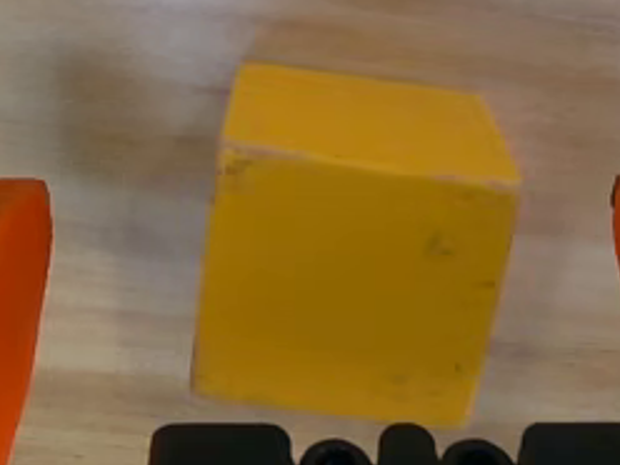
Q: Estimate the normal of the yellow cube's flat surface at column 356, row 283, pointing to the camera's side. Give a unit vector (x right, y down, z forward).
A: x=0.00, y=0.41, z=-0.91
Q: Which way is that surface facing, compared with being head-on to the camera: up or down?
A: Down
